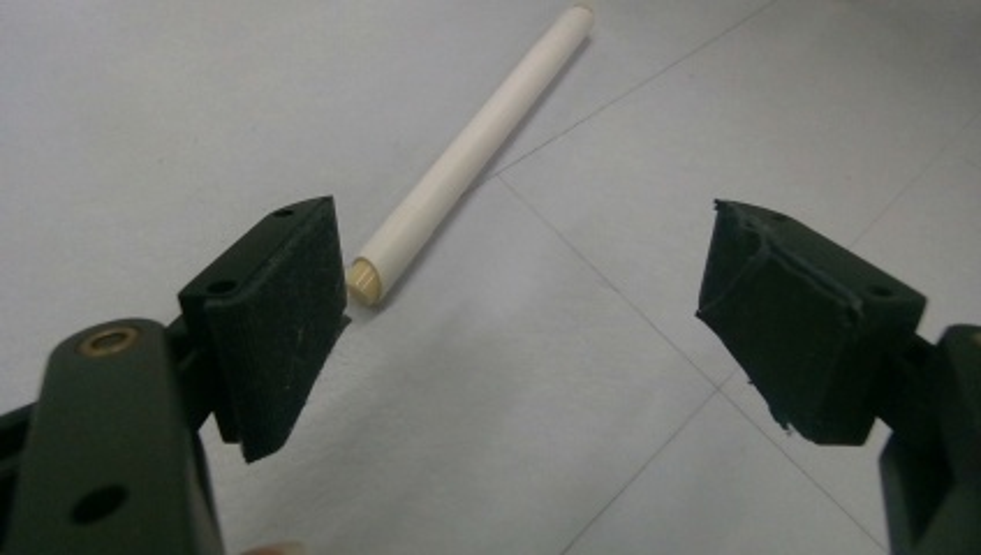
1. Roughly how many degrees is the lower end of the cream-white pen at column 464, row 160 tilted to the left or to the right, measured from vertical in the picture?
left by 39 degrees
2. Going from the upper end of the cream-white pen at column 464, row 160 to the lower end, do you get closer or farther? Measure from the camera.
closer
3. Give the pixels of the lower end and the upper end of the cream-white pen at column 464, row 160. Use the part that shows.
column 350, row 300 and column 589, row 6
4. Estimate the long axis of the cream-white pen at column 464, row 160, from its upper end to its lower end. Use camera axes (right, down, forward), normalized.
x=-0.50, y=0.75, z=-0.44
